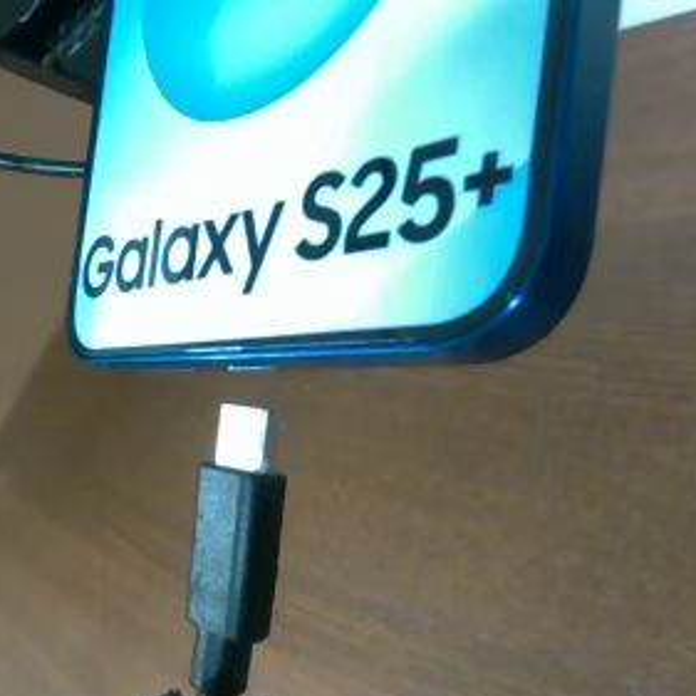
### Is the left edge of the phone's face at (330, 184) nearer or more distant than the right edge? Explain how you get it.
Normal (right, down, forward): x=-0.64, y=-0.18, z=-0.75
Result: more distant

